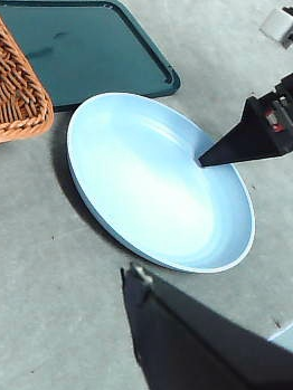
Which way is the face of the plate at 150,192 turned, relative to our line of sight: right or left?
right
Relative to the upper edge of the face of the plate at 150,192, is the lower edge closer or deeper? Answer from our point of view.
closer
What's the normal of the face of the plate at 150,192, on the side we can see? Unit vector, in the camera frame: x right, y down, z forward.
(0.57, -0.53, -0.63)
